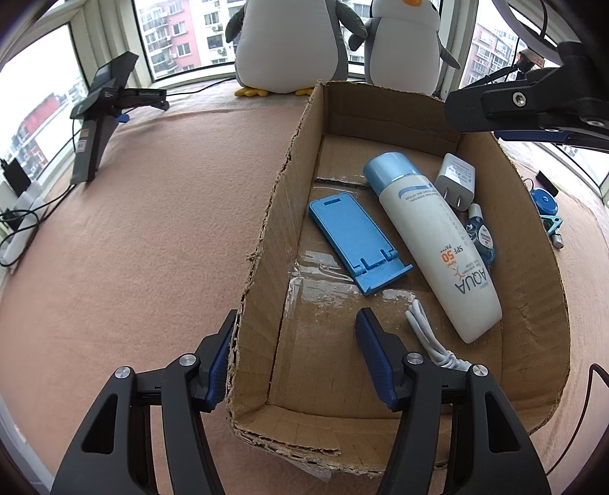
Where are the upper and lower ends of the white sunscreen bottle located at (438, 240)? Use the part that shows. (376, 155) and (484, 334)
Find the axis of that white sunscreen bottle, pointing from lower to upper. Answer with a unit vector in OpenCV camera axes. (-0.34, -0.83, 0.45)
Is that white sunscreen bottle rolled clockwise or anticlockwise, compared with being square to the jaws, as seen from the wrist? anticlockwise
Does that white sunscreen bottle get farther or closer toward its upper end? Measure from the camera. farther
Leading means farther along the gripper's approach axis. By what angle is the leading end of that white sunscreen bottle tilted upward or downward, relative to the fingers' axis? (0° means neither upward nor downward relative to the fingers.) upward by 47 deg
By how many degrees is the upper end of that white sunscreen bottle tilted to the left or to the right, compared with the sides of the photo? to the left by 31 deg
